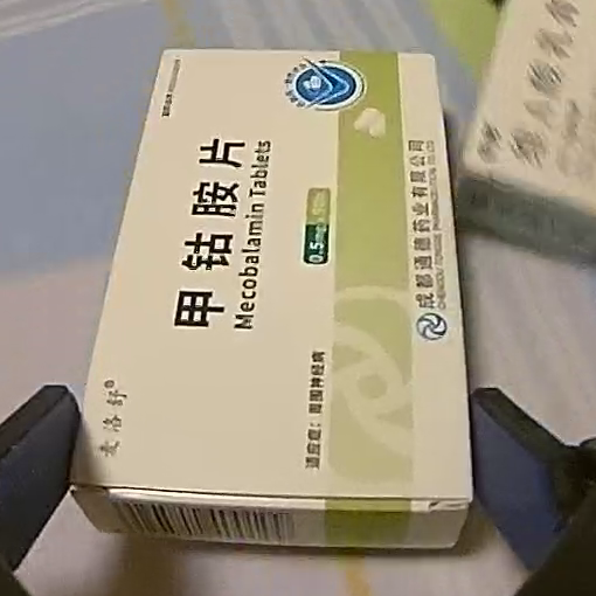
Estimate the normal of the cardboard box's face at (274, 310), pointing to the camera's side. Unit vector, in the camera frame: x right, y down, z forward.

(-0.03, -0.54, -0.84)

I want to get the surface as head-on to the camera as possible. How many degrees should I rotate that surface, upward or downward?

Turn it 32° downward

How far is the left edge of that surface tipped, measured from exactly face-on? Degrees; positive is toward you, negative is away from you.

-3

